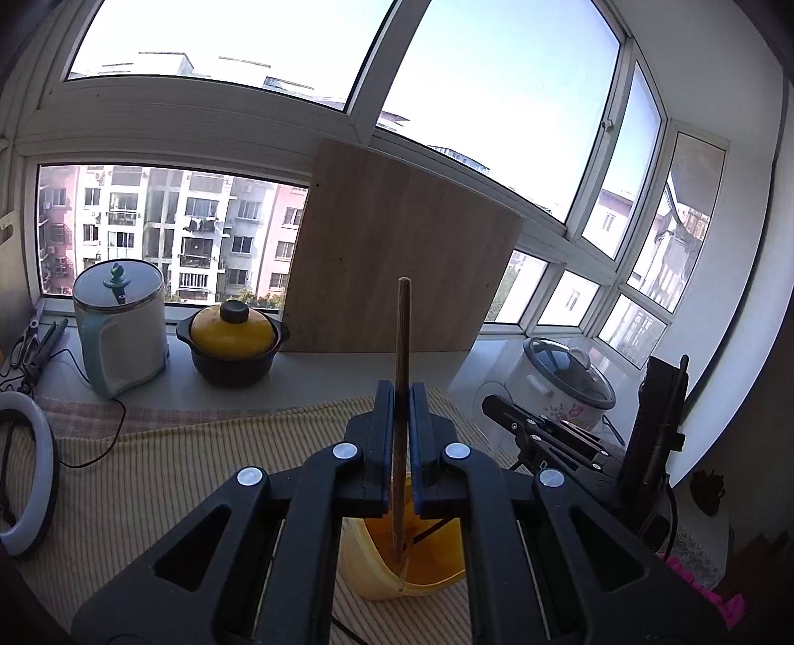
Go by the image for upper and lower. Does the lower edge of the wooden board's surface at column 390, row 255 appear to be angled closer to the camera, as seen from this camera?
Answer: nope
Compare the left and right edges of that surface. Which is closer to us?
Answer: left
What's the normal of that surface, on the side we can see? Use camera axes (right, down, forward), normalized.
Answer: (0.48, 0.48, -0.74)
